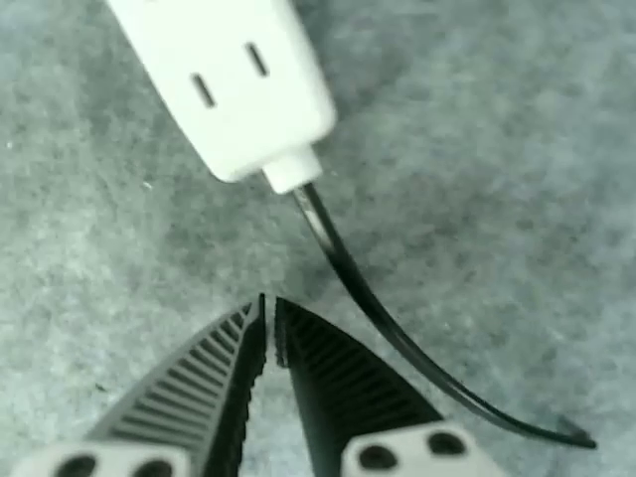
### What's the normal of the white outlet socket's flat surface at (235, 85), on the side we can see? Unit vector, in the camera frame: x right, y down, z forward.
x=-0.09, y=0.35, z=-0.93

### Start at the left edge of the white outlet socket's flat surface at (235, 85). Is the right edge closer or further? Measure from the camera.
closer

